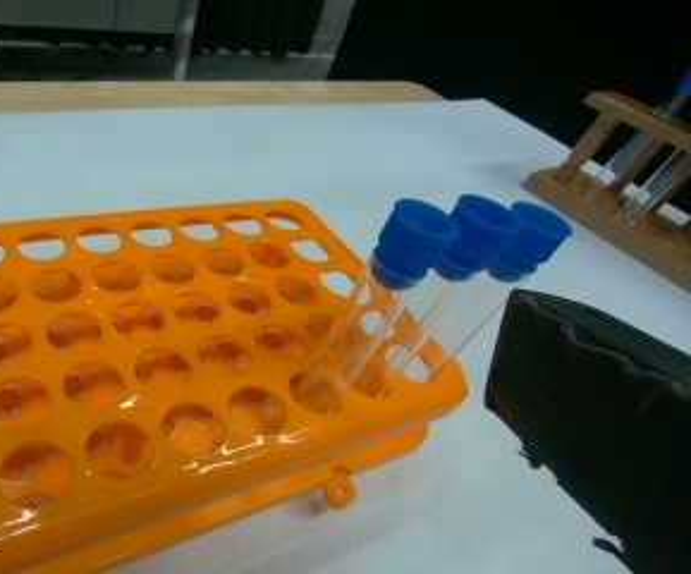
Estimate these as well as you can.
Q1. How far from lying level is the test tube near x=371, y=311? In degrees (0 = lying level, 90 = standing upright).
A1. 89 degrees

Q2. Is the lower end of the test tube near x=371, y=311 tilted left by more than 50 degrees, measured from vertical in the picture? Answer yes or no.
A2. no

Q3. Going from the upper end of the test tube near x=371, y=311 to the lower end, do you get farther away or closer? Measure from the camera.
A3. farther away

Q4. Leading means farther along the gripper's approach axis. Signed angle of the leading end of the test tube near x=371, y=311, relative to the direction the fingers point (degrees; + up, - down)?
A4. -64

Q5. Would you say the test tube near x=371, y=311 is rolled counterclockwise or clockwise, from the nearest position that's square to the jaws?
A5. clockwise

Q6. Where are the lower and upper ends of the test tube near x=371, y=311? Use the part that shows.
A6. x=309, y=409 and x=435, y=207

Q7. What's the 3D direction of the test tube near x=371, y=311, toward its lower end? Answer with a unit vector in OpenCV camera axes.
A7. x=-0.38, y=0.71, z=0.59

